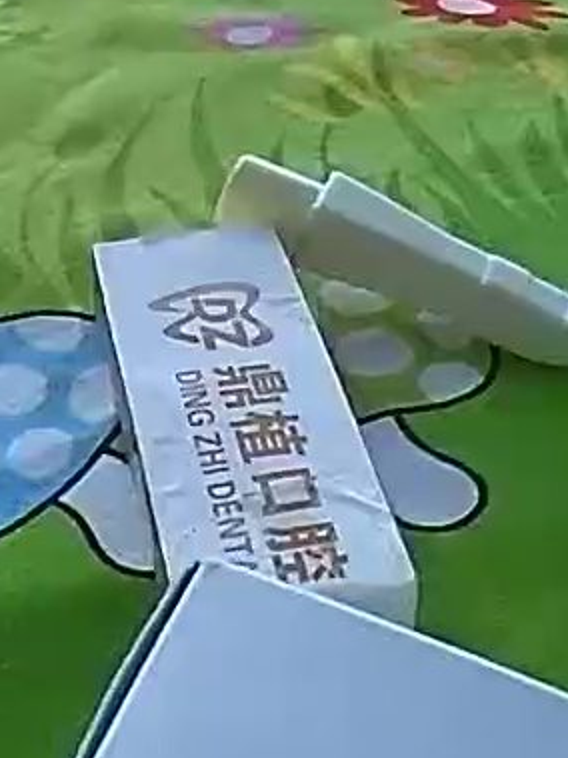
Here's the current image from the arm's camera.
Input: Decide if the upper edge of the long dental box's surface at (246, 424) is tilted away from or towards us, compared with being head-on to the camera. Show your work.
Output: Normal (right, down, forward): [0.04, -0.74, -0.67]
Result: away from us
